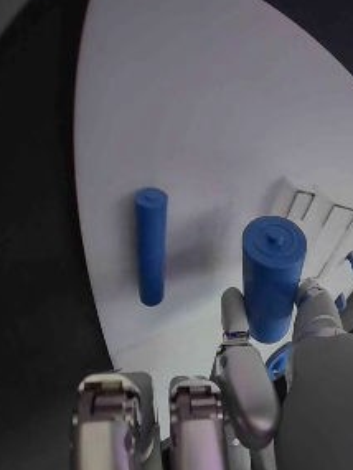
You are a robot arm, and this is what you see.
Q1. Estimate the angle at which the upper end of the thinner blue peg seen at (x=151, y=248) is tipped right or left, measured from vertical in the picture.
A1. left by 1 degree

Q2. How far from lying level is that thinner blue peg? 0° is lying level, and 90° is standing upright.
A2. 0 degrees

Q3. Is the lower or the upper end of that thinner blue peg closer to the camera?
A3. upper

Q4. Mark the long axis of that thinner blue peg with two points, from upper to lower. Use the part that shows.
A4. (x=152, y=188) and (x=153, y=306)

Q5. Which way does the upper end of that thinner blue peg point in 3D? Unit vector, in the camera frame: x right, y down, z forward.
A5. [0.06, -0.82, -0.56]

